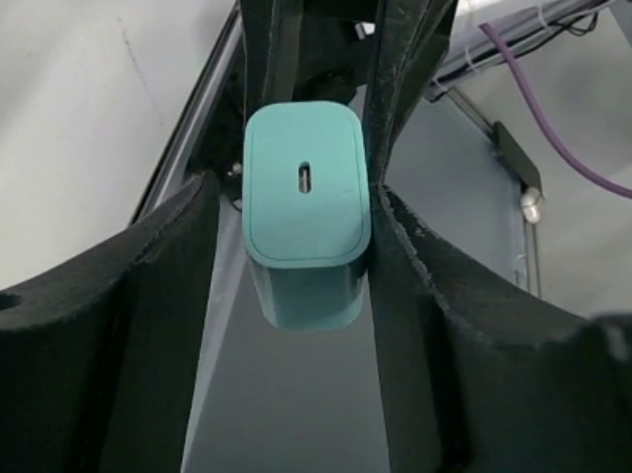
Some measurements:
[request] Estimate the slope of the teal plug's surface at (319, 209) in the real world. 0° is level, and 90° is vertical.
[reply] 44 deg
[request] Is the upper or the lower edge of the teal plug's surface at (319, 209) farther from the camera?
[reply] upper
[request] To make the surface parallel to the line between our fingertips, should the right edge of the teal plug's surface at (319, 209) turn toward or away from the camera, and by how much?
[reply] turn it toward the camera by 1 deg
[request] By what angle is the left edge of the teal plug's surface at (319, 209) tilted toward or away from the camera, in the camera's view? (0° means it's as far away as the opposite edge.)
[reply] toward by 1 deg
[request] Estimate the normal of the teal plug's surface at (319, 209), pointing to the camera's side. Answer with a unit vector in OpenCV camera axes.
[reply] (0.01, -0.45, -0.89)
